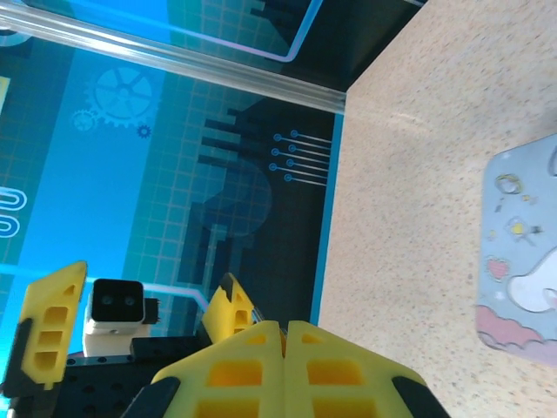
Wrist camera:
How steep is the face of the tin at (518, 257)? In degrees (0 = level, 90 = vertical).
1 degree
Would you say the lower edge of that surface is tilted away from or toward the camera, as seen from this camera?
toward
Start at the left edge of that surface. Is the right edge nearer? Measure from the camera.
yes
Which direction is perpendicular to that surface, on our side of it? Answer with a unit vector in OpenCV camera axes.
x=-0.96, y=-0.18, z=-0.21
